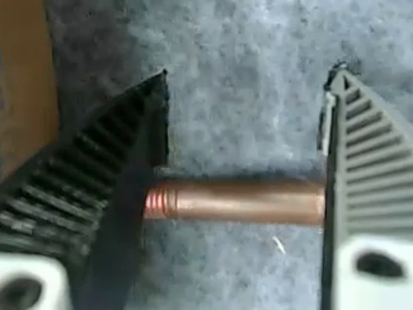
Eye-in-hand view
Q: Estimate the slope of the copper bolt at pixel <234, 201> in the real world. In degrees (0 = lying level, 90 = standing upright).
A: 0°
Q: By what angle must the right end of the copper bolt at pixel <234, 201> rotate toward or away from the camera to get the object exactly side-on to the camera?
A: Turn it away from the camera by 13°
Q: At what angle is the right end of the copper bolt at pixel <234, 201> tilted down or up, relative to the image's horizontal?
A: Down by 2°
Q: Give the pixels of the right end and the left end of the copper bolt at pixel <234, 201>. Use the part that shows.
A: <325, 205> and <146, 197>
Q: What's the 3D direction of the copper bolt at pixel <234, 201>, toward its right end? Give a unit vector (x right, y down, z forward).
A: [0.96, 0.01, -0.27]
